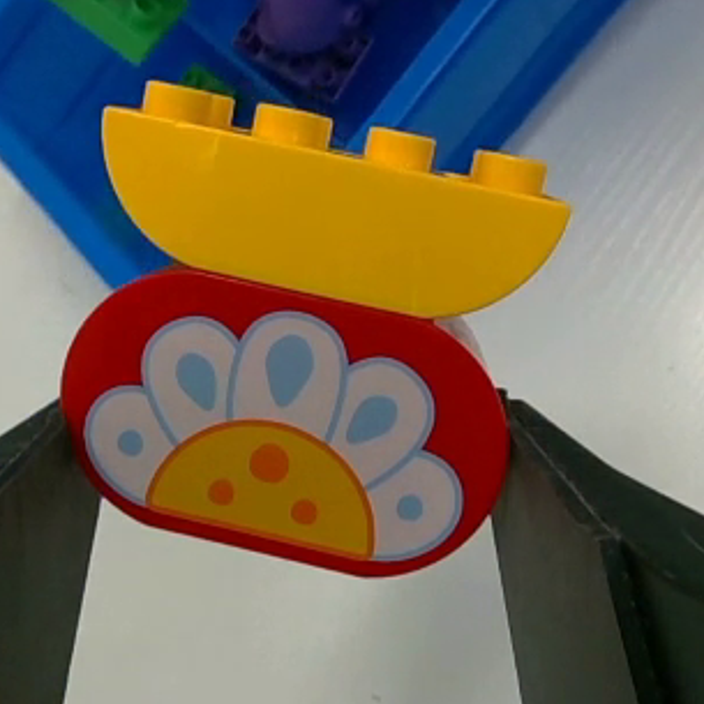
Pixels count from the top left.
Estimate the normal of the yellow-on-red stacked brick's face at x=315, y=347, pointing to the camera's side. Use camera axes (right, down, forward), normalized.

[-0.05, 0.31, -0.95]

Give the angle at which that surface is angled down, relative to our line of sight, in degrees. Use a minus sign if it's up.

18

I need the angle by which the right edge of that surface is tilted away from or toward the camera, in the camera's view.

6° toward

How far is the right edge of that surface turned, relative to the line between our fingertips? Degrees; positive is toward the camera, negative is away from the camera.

4

